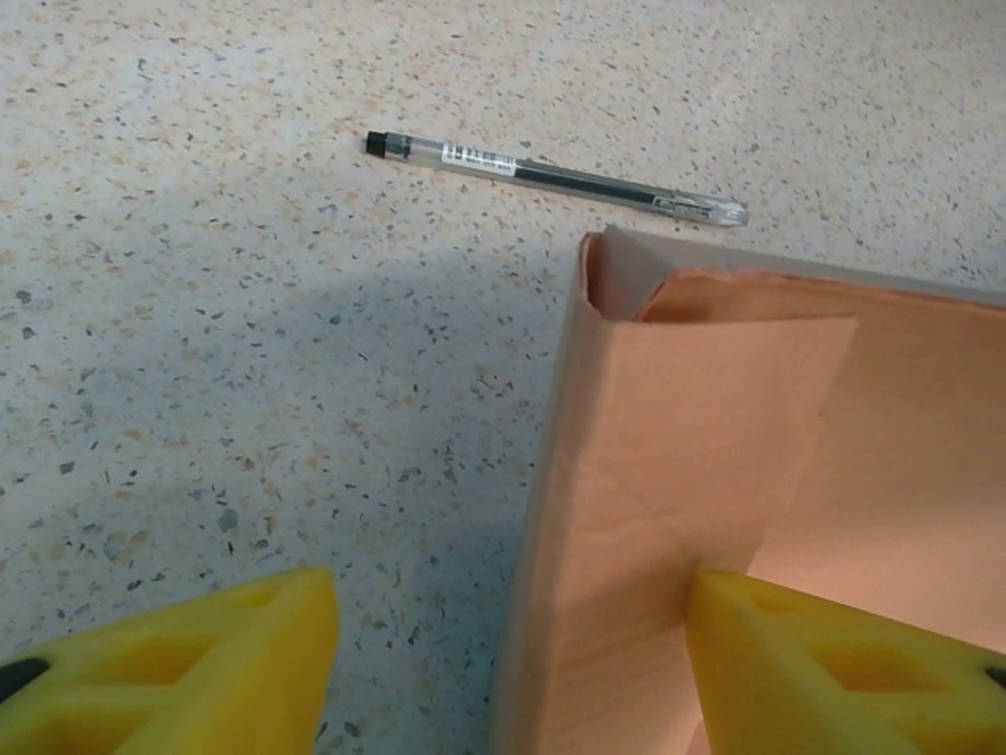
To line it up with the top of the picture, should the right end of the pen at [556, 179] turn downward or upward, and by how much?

Turn it up by 12 degrees.

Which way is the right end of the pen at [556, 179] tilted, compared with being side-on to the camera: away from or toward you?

Away.

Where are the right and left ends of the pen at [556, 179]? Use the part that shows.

[748, 220] and [365, 139]

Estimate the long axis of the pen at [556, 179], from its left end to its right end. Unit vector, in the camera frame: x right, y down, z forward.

(0.97, 0.15, 0.17)

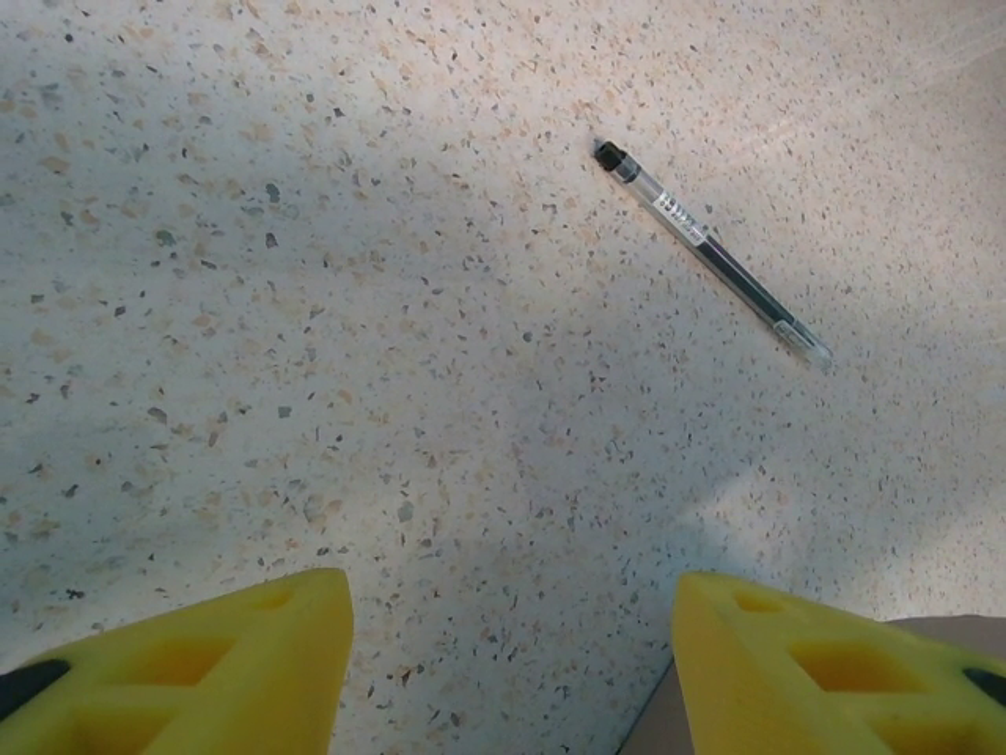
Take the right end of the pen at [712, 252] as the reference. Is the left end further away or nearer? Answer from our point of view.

Nearer.

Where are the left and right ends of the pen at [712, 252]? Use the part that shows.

[599, 143] and [828, 368]

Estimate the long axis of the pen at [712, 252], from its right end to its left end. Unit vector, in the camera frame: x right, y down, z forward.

(-0.75, -0.50, -0.44)

